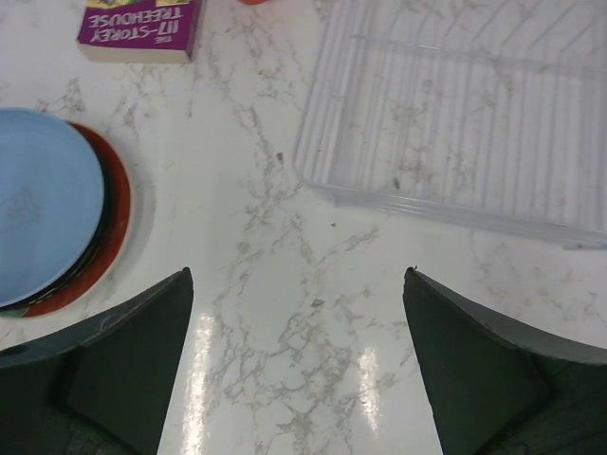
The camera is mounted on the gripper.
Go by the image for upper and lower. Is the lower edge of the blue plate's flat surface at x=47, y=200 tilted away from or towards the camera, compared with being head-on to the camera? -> Towards.
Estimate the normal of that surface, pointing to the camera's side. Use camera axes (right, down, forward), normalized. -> [-0.07, -0.18, -0.98]
